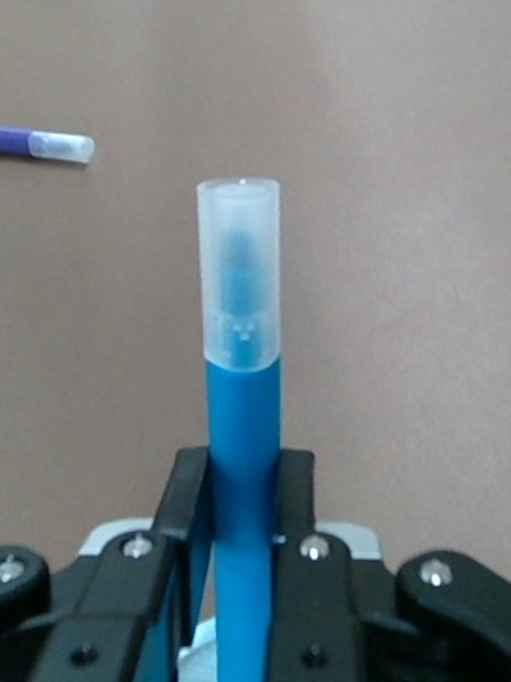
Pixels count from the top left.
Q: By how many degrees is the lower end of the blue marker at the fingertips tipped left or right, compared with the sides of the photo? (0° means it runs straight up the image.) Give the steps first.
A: Ends: lower (x=245, y=681); upper (x=240, y=179)
Result: right by 1 degree
